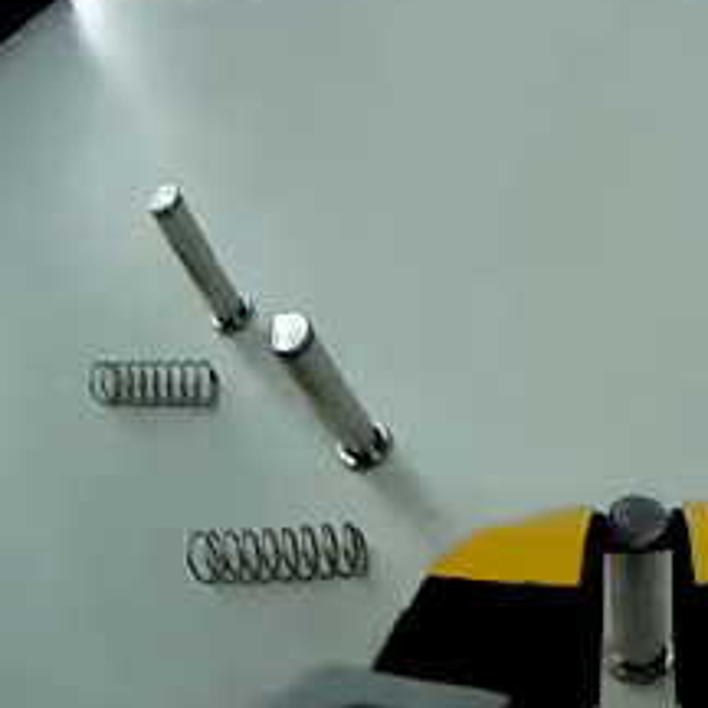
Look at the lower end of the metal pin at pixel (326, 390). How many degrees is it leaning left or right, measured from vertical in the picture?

33° right.

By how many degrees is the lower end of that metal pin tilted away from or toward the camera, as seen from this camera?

51° away from the camera.

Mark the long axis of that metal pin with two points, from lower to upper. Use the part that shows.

(377, 464) and (279, 314)

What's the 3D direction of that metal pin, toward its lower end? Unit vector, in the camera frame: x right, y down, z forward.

x=0.32, y=0.57, z=0.75

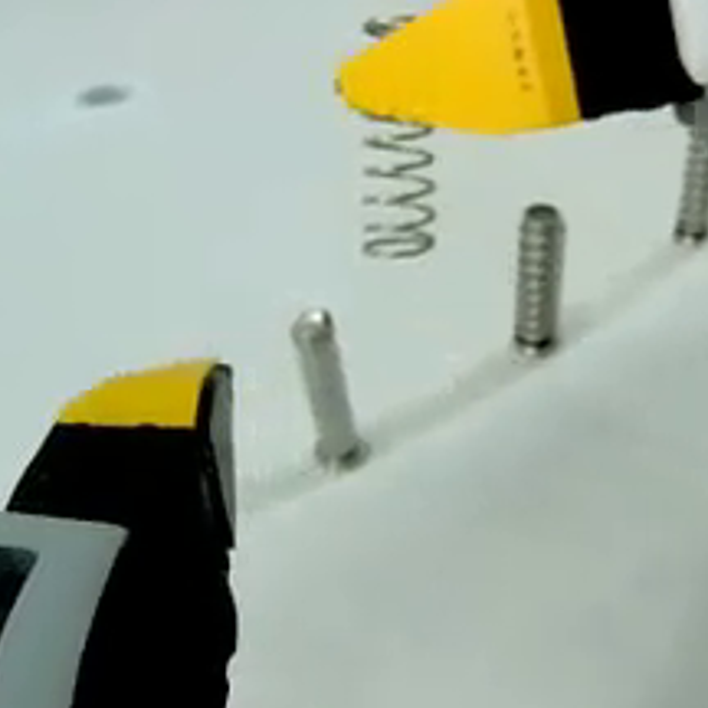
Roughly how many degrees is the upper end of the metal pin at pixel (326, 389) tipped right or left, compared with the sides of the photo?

13° left.

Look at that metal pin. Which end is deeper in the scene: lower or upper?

The lower end.

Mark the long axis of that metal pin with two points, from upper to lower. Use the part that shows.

(309, 309) and (345, 469)

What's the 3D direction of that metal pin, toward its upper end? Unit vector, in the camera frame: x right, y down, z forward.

x=-0.10, y=-0.70, z=-0.70

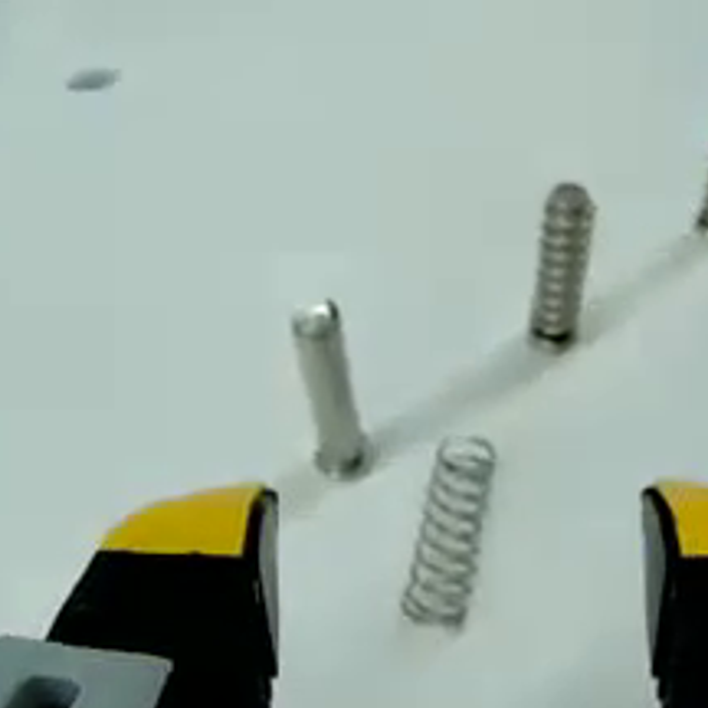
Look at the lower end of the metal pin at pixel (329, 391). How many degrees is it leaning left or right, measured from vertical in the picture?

12° right.

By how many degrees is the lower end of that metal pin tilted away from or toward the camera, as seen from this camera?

50° away from the camera.

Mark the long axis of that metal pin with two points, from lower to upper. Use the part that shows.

(349, 476) and (311, 304)

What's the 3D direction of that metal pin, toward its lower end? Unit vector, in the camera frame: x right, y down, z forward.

x=0.11, y=0.69, z=0.72

